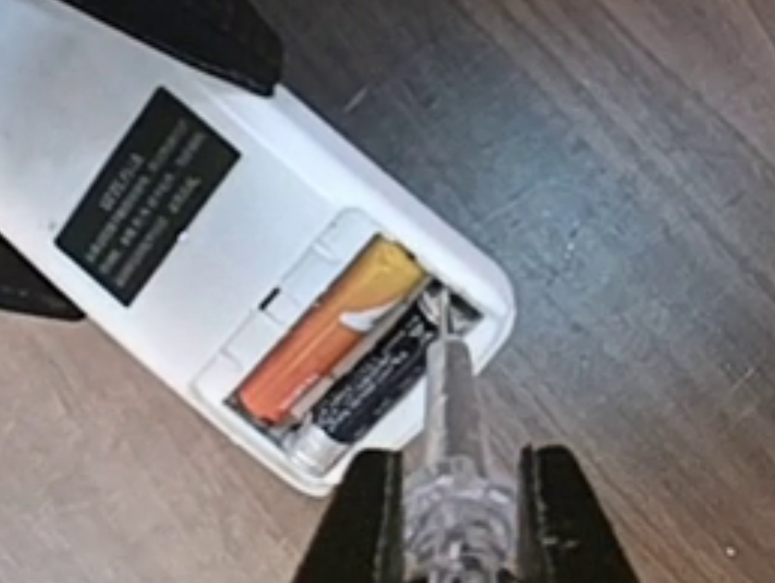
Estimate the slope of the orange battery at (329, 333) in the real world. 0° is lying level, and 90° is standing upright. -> 21°
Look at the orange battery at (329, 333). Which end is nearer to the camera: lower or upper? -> upper
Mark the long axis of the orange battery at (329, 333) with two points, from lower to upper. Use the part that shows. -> (250, 414) and (406, 250)
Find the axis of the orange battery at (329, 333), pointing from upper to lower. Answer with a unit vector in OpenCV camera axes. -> (-0.63, 0.67, 0.39)
